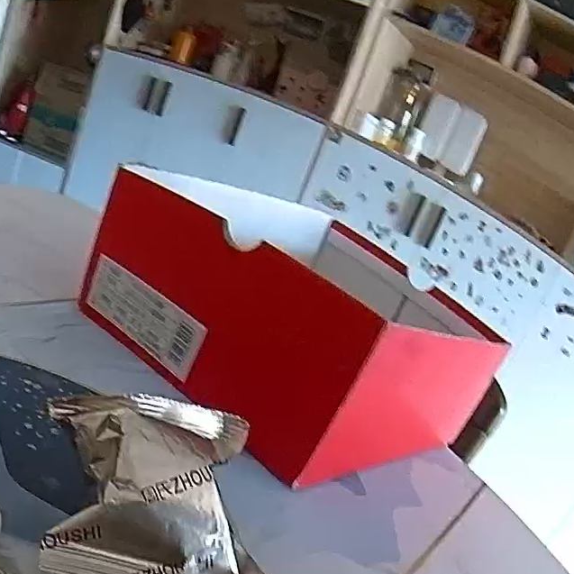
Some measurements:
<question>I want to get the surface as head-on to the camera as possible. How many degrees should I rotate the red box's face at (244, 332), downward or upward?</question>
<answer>0°</answer>
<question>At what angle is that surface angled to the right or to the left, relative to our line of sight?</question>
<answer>35° left</answer>
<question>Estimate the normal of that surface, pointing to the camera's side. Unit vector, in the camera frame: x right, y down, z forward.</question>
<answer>[-0.52, -0.05, -0.85]</answer>
